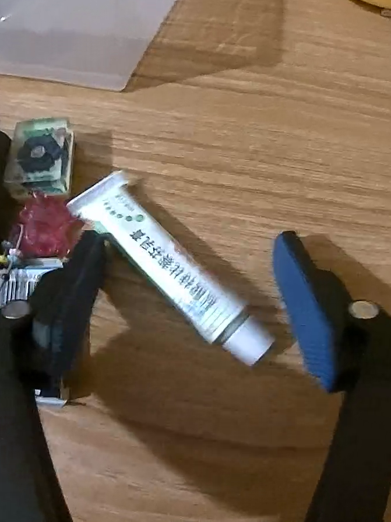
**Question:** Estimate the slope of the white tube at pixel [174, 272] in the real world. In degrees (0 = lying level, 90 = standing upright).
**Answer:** 0 degrees

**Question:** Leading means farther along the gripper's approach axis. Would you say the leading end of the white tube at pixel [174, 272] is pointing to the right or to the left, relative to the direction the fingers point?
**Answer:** To the left

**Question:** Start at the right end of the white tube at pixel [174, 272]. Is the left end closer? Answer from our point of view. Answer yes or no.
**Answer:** No

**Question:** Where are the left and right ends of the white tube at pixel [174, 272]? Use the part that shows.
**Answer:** [90, 183] and [263, 355]

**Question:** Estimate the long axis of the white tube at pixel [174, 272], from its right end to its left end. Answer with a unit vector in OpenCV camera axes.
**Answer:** x=-0.69, y=-0.67, z=0.26

